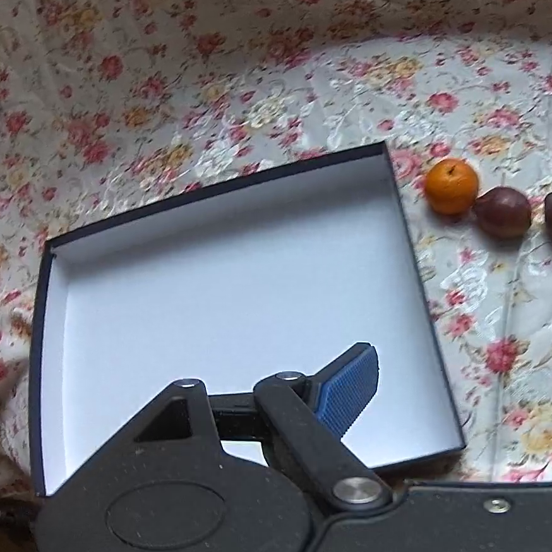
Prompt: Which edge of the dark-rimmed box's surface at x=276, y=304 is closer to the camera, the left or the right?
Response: right

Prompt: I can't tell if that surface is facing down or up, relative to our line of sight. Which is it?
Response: up

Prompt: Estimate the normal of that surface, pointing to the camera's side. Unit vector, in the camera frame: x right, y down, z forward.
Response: (-0.35, -0.41, -0.84)

